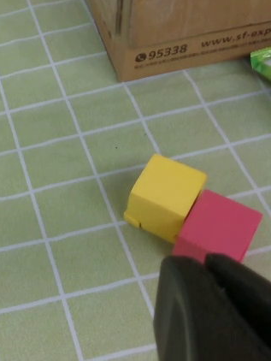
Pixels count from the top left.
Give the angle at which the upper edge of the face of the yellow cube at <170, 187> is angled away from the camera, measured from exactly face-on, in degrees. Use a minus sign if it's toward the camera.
33

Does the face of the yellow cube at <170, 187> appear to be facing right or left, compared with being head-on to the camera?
Right.

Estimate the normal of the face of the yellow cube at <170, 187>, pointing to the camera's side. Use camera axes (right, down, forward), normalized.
[0.07, -0.55, -0.83]

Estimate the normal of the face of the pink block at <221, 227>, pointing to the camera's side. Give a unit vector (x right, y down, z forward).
[0.09, -0.54, -0.84]

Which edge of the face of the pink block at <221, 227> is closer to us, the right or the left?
Left.

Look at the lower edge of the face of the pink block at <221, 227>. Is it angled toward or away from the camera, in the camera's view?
Toward.

